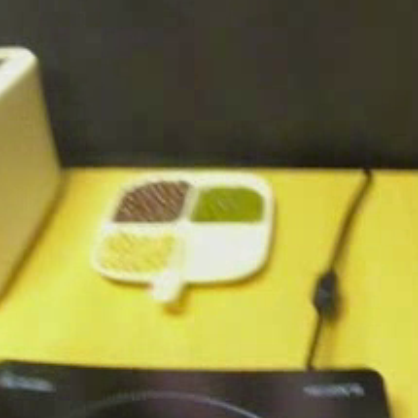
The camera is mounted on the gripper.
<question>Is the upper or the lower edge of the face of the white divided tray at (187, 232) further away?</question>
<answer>Upper.</answer>
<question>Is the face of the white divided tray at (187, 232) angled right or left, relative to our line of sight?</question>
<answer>Left.</answer>
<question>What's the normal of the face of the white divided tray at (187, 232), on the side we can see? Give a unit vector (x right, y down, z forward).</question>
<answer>x=-0.10, y=-0.79, z=-0.60</answer>
